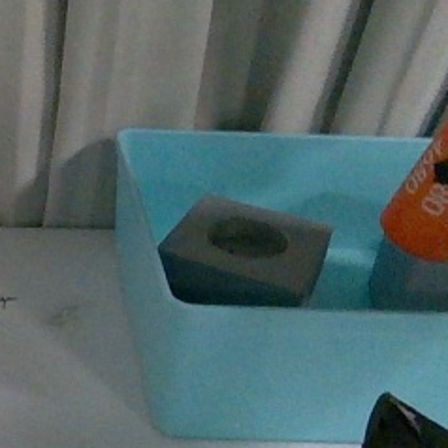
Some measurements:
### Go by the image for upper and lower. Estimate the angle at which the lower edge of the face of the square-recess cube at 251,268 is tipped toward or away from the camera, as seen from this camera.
56° toward the camera

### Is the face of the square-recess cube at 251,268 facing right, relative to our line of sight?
yes

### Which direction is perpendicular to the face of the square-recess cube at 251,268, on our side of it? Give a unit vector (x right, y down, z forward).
(0.16, -0.85, -0.51)

